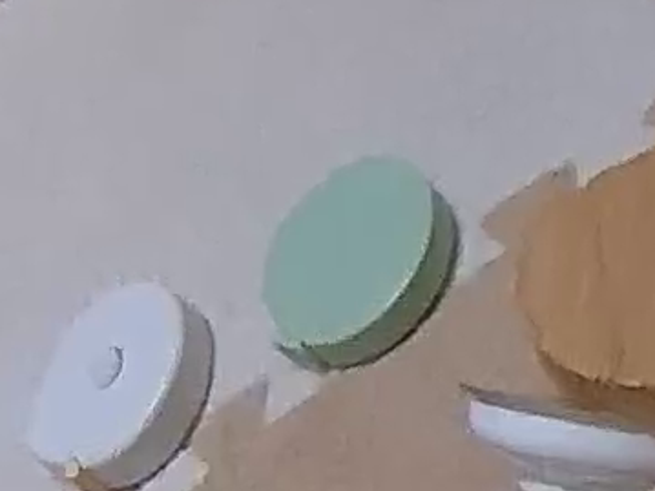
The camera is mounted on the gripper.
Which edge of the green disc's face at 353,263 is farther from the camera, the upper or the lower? the upper edge
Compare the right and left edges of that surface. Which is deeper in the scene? the left edge
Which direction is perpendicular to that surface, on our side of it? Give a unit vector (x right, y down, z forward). x=-0.54, y=-0.47, z=-0.69
